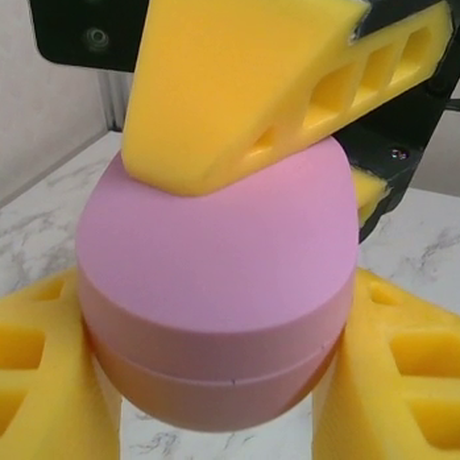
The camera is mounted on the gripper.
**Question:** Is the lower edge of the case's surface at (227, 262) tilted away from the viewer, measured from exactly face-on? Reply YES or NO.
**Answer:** NO

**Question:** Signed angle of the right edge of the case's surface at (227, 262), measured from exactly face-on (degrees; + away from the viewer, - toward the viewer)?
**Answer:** -1

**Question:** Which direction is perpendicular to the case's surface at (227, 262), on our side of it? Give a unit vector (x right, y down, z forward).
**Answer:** x=-0.01, y=-0.71, z=-0.71

